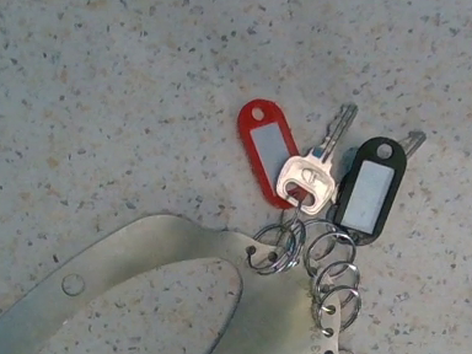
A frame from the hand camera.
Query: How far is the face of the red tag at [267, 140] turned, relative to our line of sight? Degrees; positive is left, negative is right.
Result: -7
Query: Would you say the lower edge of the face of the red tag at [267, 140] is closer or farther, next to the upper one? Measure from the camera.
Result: Closer
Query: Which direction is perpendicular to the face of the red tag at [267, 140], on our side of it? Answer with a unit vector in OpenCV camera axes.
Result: x=0.06, y=-0.08, z=-0.99
